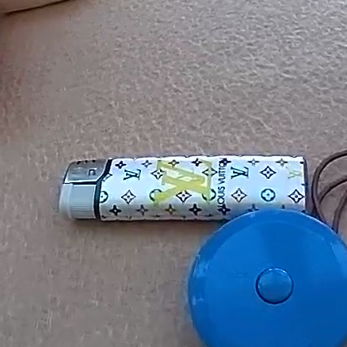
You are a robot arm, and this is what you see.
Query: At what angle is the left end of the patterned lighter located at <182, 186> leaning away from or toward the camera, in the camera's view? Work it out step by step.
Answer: Ends: left <58, 195>; right <305, 183>
Axis, right to left (right, down, forward): x=-0.98, y=0.06, z=0.20
Result: Away by 11°
